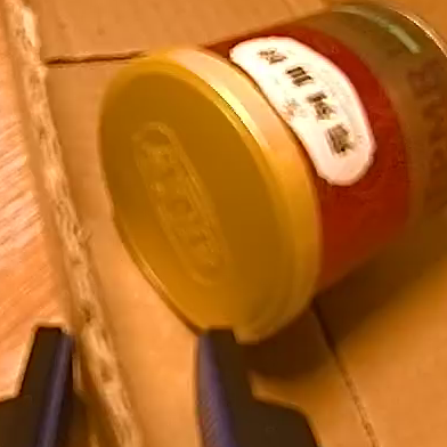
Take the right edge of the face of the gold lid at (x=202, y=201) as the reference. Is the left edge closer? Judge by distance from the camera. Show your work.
Normal (right, down, forward): x=-0.71, y=0.38, z=-0.59
Result: no

